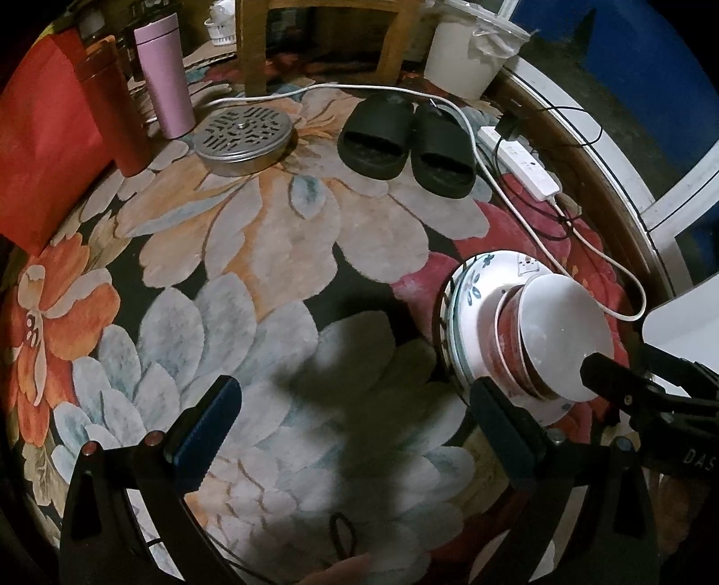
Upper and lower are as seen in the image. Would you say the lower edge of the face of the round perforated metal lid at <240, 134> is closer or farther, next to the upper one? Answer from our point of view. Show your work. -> Normal (right, down, forward): [0.17, -0.39, -0.90]
Result: closer
